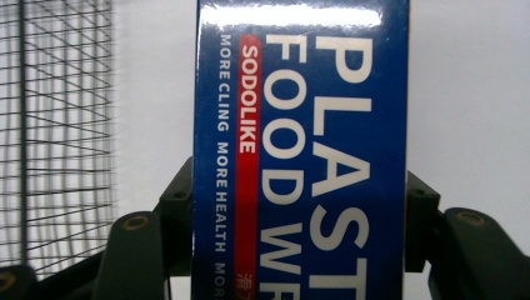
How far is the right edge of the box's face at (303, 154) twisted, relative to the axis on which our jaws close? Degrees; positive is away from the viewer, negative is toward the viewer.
-2
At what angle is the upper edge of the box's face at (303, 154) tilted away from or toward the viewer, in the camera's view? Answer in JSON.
{"direction": "toward", "degrees": 1}
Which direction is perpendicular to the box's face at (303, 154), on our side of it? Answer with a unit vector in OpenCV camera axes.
x=-0.02, y=0.00, z=-1.00
